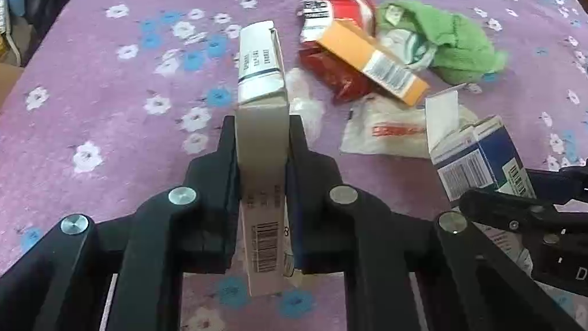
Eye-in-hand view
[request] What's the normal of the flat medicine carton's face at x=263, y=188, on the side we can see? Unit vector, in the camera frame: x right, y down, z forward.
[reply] x=0.11, y=0.69, z=-0.71
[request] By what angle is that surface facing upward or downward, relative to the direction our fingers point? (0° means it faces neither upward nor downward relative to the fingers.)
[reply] 8° downward
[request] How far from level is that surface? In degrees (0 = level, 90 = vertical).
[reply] 71°
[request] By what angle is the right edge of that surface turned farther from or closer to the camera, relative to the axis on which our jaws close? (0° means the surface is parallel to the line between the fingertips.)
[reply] 2° farther from the camera
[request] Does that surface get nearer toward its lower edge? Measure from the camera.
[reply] no
